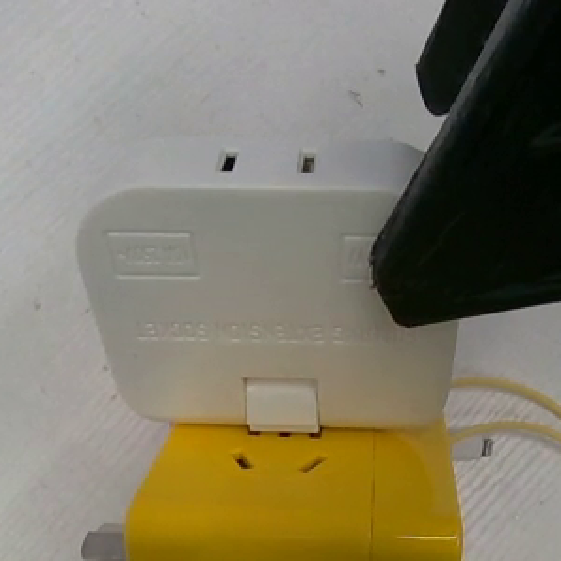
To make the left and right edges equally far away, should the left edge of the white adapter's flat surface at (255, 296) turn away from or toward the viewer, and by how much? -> turn it 5 degrees toward the viewer
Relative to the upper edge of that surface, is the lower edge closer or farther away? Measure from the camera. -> farther away
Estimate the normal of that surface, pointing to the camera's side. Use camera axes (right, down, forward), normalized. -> x=-0.06, y=0.49, z=-0.87
